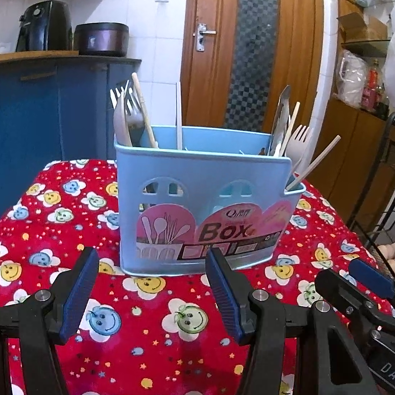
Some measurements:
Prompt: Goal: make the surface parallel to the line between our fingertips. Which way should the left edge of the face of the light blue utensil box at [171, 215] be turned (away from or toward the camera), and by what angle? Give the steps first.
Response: Normal (right, down, forward): [0.18, 0.56, -0.81]
Line between the fingertips: [0.98, 0.00, 0.21]
Result: turn it 1° away from the camera

